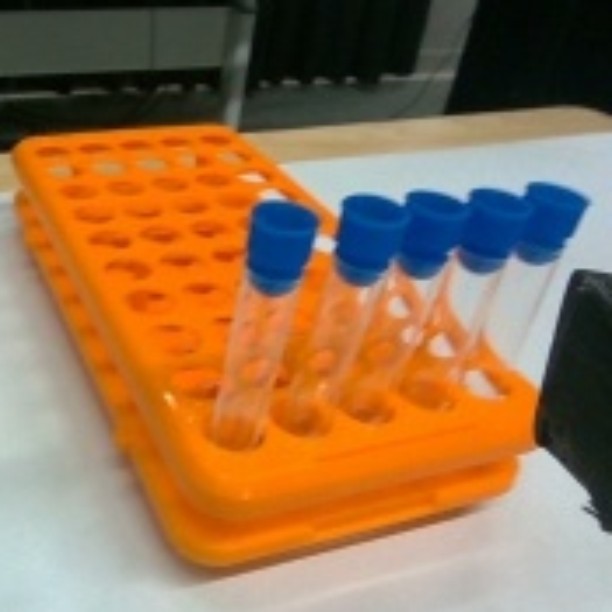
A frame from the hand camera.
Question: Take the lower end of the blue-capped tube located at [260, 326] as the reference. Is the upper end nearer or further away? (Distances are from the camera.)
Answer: Nearer

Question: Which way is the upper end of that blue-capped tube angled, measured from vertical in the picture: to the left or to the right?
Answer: Right

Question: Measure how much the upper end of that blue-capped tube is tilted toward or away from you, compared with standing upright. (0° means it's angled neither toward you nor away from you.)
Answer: 6 deg toward

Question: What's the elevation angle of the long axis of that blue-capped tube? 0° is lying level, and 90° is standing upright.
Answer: 84 deg

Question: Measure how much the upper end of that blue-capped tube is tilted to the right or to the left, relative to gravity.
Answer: 1 deg right

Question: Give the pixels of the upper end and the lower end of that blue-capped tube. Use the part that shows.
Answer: [289, 203] and [231, 450]

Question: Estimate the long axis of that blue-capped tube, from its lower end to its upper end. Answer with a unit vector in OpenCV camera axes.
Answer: x=0.21, y=-0.75, z=-0.62

